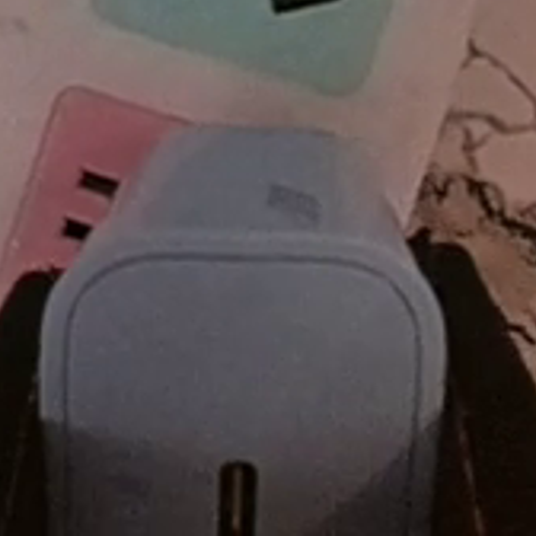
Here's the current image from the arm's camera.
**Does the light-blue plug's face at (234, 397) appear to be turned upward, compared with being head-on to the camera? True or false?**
false

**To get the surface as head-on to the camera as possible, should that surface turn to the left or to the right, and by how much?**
turn it 2° to the right

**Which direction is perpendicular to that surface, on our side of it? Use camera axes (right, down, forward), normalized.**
[0.00, 0.28, -0.96]

